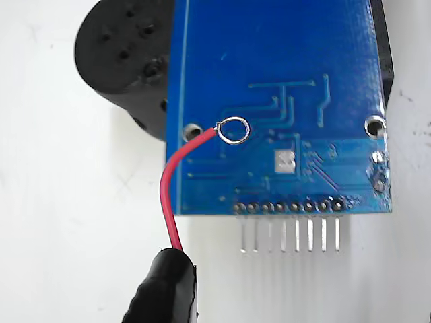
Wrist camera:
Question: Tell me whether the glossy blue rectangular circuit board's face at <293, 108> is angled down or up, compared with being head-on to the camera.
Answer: Up.

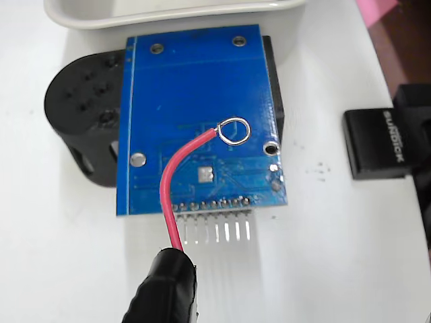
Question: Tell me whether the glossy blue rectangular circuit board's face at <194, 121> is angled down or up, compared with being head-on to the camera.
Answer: Up.

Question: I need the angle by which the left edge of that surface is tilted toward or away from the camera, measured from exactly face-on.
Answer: Away by 4°.

